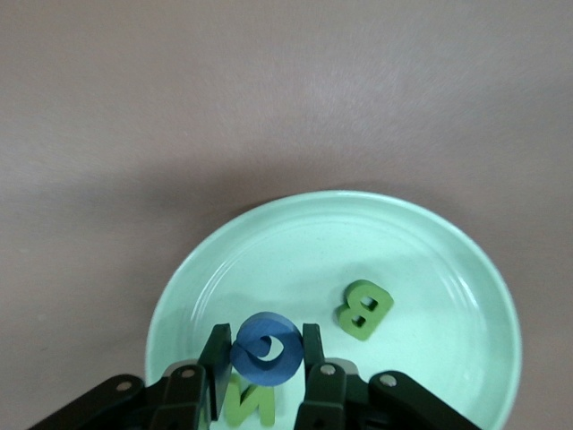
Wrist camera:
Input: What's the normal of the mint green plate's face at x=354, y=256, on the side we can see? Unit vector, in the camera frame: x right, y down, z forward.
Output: [-0.02, 0.20, -0.98]
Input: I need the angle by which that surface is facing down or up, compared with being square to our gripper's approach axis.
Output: down by 5°
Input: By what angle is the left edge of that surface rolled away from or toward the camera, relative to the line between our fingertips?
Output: away by 1°
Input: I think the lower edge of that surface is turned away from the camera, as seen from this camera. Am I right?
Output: yes
